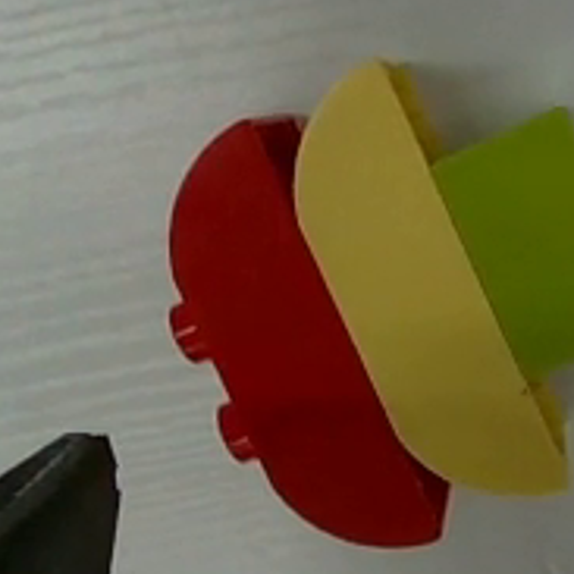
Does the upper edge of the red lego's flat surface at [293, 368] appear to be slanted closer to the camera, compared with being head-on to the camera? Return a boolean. True
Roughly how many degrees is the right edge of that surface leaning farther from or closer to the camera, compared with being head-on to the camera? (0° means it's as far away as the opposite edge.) 11 degrees closer.
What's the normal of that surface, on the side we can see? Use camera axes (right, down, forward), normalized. (-0.19, 0.16, -0.97)
